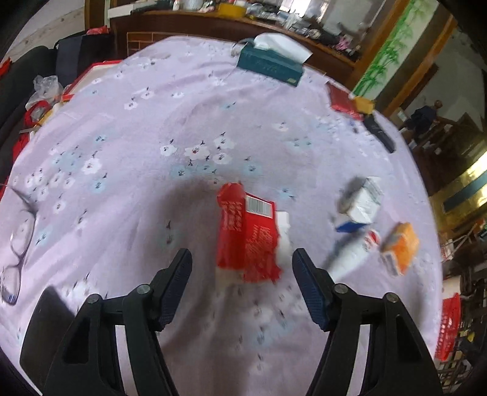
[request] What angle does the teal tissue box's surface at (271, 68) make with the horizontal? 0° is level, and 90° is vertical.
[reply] 85°
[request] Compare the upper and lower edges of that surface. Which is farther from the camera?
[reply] lower
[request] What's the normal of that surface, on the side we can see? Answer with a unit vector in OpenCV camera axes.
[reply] [-0.15, 0.80, -0.58]
